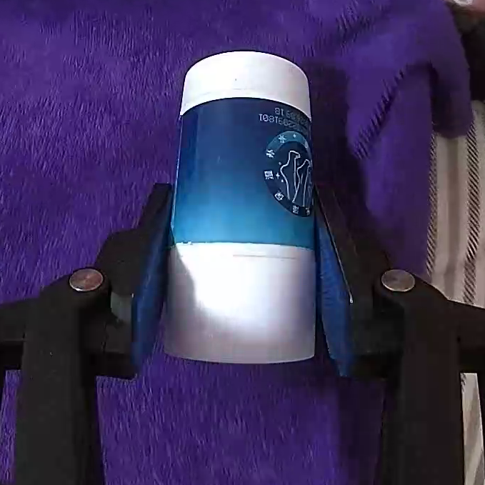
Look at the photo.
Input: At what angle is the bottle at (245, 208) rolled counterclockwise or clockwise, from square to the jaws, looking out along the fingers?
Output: Clockwise by 1 degree
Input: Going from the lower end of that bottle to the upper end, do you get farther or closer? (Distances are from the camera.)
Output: Farther
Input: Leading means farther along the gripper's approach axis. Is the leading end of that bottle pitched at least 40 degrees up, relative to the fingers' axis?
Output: Yes
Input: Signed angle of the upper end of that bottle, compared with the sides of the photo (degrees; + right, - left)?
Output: 1
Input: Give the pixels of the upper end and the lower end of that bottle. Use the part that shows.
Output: (247, 51) and (242, 363)
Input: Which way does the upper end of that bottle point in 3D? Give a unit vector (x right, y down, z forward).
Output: (0.02, -1.00, 0.09)
